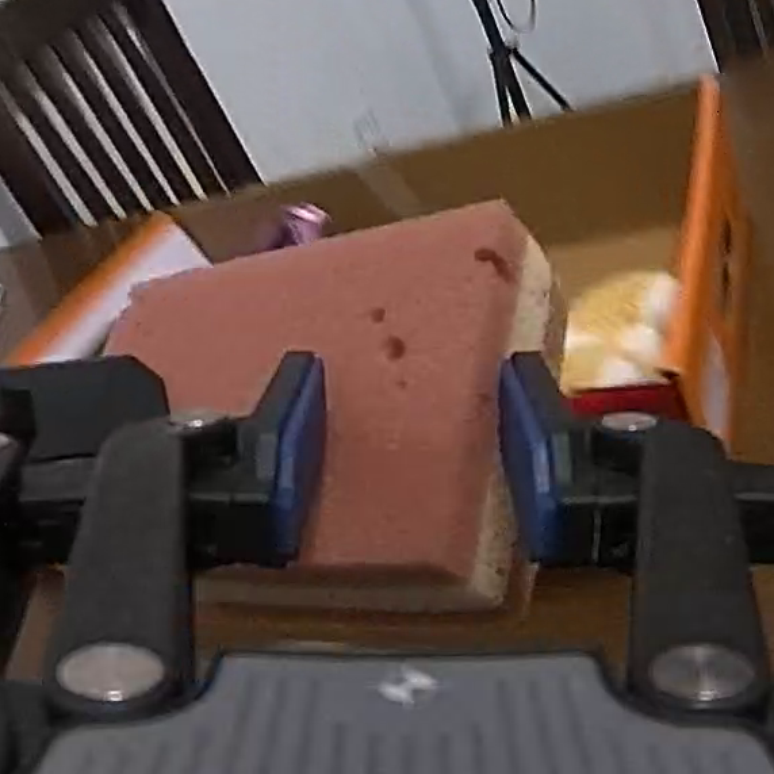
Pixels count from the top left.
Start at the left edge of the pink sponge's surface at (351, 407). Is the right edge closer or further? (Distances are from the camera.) closer
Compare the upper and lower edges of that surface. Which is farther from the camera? upper
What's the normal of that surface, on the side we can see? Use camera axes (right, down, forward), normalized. (-0.46, -0.52, -0.71)
